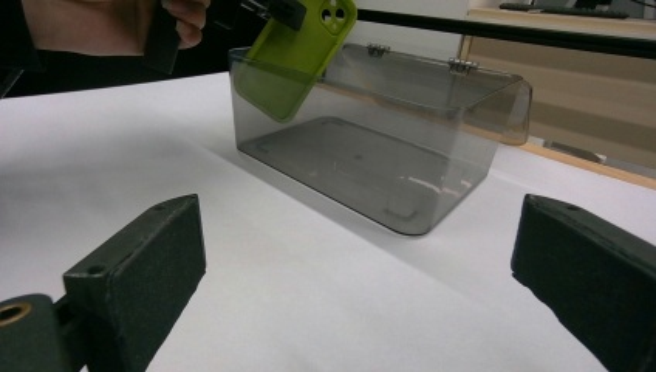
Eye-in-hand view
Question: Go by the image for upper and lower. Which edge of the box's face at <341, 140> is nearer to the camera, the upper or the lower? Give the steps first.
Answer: Normal (right, down, forward): [-0.64, 0.36, -0.68]
Result: Upper

